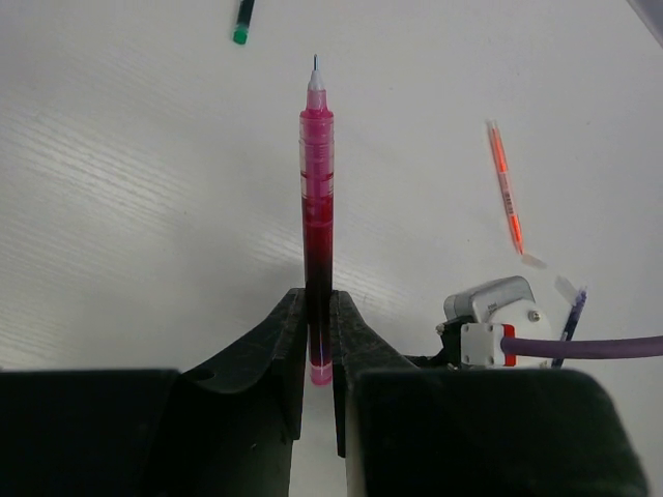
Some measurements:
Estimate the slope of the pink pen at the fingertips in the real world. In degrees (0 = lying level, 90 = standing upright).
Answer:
28°
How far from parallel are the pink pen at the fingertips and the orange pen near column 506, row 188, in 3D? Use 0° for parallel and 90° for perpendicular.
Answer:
29°
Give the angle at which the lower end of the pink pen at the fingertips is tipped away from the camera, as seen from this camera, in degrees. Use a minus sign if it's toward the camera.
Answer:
33
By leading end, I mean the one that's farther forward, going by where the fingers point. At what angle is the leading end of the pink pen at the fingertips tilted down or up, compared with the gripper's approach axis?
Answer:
Up by 71°
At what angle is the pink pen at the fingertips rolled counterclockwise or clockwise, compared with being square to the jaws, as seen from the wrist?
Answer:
Clockwise by 2°
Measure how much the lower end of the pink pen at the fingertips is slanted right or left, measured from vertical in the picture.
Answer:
0°
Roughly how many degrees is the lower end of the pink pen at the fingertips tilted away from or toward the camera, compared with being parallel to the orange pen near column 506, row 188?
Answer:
Away by 24°
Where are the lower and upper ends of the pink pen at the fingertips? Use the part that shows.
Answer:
column 318, row 384 and column 318, row 55
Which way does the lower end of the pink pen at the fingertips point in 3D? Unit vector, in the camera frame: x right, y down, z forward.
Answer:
x=-0.02, y=0.86, z=0.52
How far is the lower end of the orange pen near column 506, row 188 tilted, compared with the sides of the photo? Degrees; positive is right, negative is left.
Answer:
12
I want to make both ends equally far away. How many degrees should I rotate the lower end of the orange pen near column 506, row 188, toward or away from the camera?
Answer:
Turn it toward the camera by 6°
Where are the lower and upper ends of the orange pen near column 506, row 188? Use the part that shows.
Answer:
column 520, row 254 and column 491, row 121
